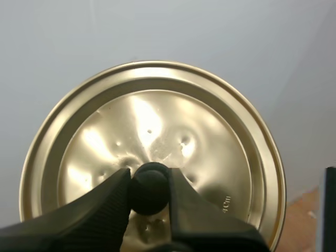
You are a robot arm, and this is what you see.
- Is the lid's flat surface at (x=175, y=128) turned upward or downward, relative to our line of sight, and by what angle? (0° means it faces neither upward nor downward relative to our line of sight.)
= up by 7 degrees
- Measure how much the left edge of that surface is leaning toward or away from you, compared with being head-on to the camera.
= away by 1 degree
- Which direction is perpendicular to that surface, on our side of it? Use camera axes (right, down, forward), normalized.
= (-0.06, -0.13, -0.99)
